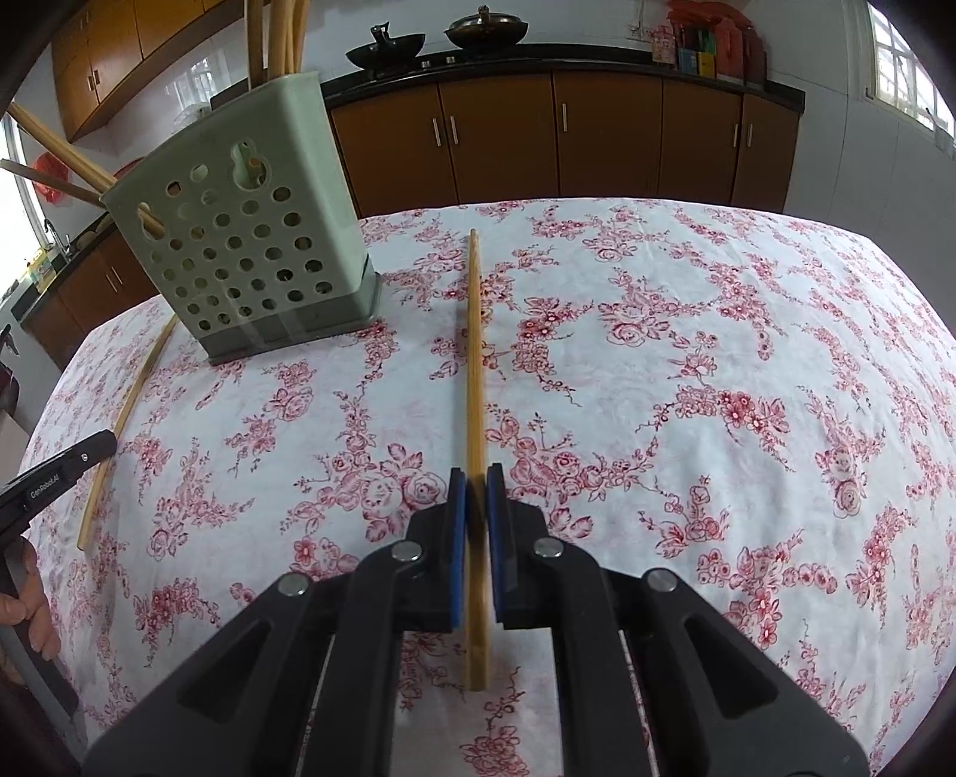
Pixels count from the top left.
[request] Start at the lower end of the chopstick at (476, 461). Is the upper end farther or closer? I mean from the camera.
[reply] Farther.
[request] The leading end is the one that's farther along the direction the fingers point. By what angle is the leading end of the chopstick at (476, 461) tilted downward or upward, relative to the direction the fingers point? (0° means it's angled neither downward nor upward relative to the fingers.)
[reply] Upward by 35 degrees.
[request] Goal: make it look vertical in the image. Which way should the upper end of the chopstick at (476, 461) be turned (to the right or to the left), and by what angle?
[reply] Turn it to the right by 1 degree.
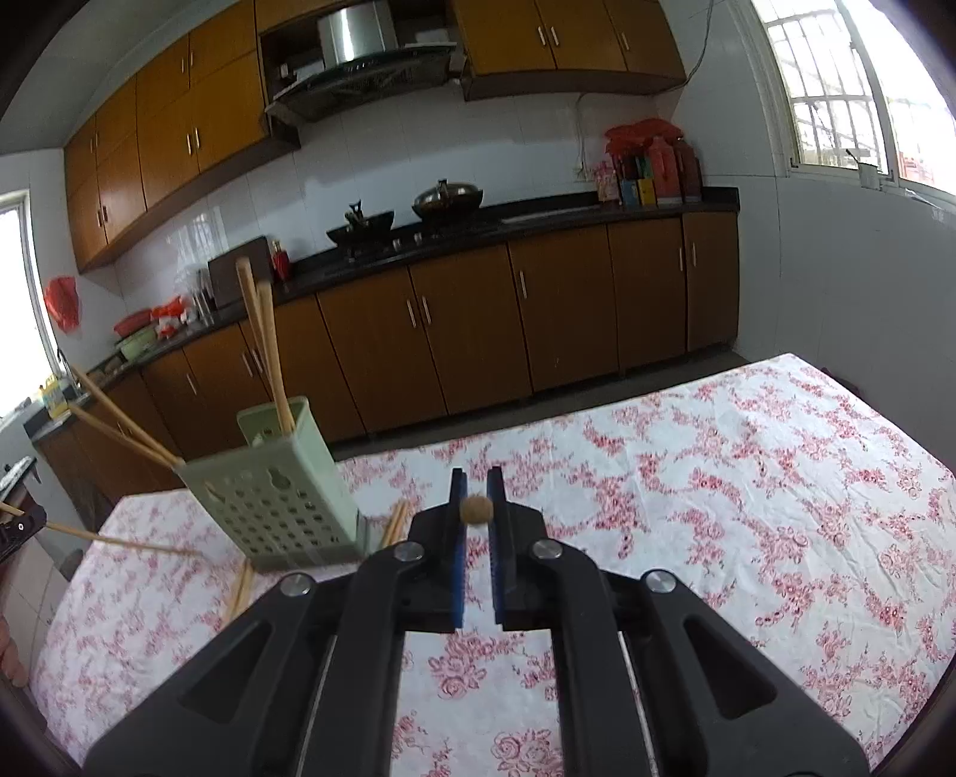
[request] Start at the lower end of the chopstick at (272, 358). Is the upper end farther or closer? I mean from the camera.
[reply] Closer.
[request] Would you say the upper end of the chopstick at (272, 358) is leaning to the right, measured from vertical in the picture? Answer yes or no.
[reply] No.
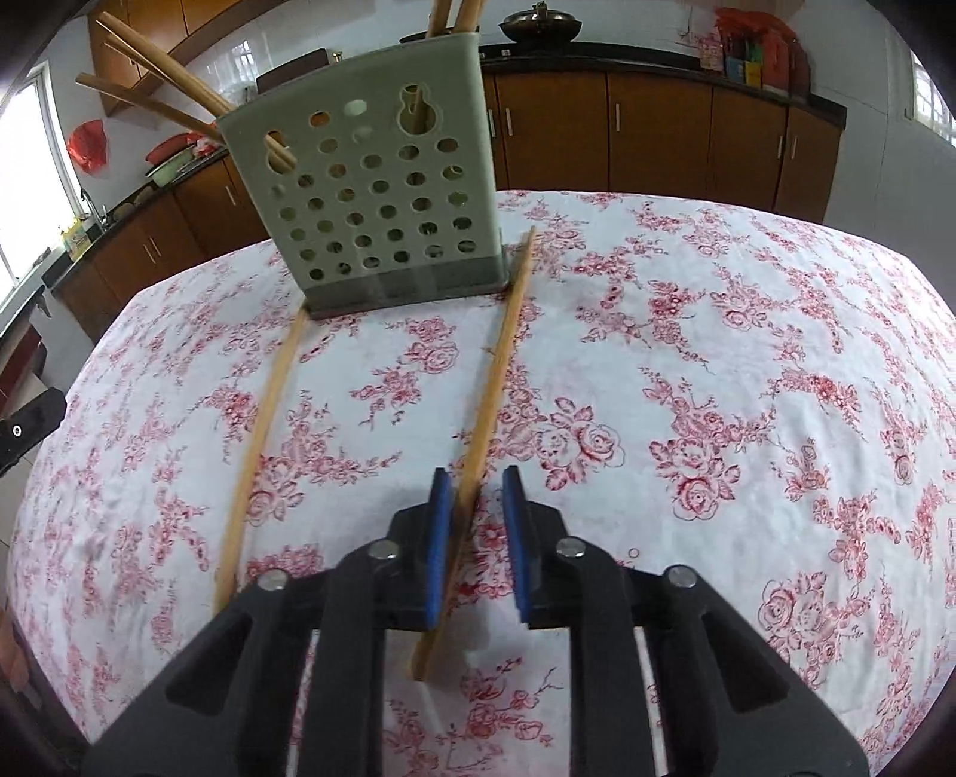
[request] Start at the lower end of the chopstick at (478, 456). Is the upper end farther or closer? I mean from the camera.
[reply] Farther.
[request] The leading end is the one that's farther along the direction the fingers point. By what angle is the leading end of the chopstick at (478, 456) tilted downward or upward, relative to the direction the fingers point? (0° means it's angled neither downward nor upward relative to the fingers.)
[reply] Upward by 38 degrees.
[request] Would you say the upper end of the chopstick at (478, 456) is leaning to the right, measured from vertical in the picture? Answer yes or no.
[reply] Yes.
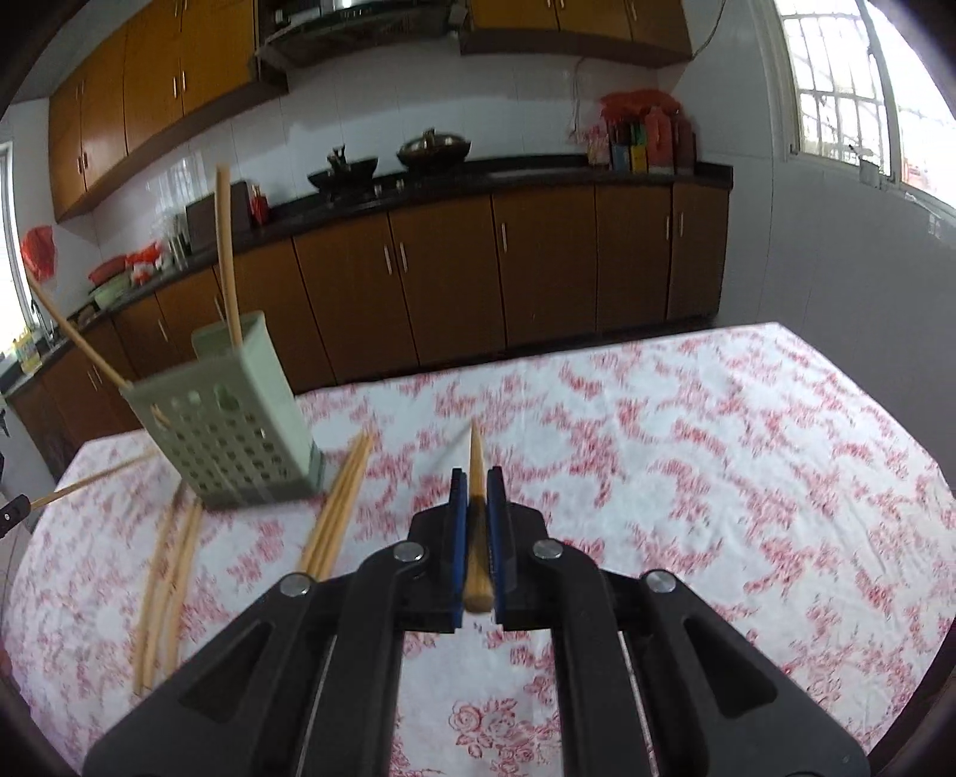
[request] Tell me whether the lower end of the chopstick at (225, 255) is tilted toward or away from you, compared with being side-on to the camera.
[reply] Away from me.
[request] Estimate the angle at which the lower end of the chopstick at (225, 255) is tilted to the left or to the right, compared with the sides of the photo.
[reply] To the right by 5 degrees.
